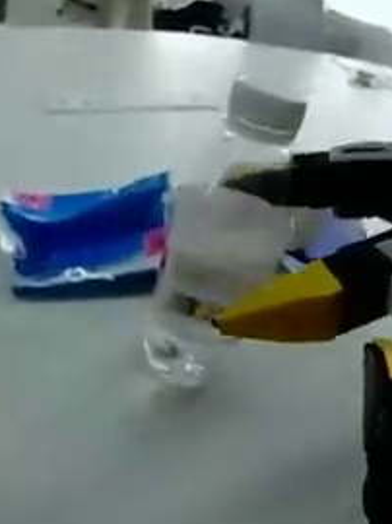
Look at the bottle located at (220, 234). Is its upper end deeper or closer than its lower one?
closer
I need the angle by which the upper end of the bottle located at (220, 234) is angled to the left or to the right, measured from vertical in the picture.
21° to the right
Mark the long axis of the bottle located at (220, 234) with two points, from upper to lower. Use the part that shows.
(274, 86) and (160, 379)
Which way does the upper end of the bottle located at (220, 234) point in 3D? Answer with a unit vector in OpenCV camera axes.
x=0.30, y=-0.79, z=-0.53
